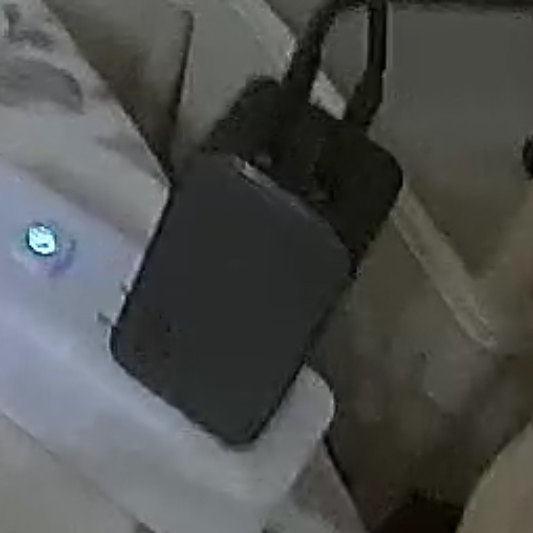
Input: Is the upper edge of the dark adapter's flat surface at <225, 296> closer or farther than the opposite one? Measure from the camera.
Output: closer
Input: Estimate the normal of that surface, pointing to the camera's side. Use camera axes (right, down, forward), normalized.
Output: [-0.36, 0.53, -0.77]
